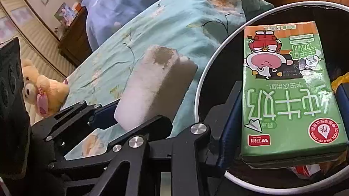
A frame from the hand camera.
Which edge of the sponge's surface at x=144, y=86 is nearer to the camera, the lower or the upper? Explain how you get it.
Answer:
Normal (right, down, forward): x=-0.65, y=-0.39, z=-0.65
Result: Lower
